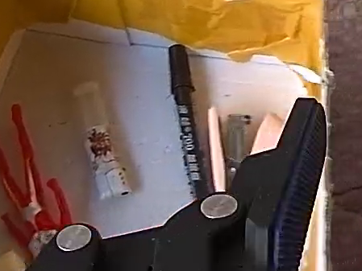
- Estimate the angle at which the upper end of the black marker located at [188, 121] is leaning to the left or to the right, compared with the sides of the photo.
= left by 11°
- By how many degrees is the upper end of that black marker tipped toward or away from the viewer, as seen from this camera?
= away by 30°
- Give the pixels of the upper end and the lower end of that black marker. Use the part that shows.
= [175, 44] and [204, 196]
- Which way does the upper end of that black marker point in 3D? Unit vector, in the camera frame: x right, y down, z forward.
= x=-0.14, y=-0.88, z=0.46
